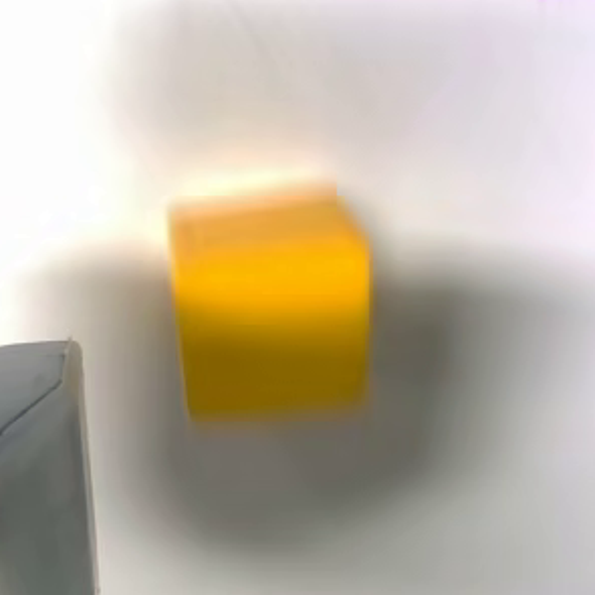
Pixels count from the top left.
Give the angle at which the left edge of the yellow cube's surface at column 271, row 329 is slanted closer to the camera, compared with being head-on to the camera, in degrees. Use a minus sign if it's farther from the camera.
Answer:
6
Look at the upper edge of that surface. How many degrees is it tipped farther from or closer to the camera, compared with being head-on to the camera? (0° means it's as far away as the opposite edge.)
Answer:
Closer by 25°.
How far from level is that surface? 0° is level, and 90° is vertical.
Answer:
2°.
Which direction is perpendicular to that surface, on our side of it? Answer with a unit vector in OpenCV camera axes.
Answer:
(0.13, 0.38, -0.91)
